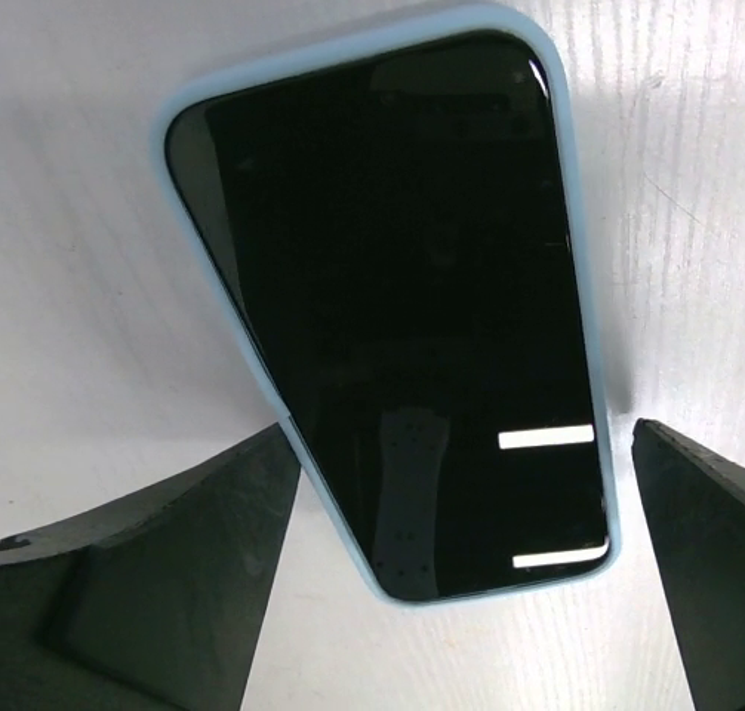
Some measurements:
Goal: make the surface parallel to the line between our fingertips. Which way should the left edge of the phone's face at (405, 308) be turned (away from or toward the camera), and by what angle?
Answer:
turn it 3 degrees away from the camera
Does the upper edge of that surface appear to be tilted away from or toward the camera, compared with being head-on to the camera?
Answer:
toward
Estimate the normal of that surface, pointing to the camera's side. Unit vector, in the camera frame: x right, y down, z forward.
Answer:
(-0.09, 0.50, -0.86)
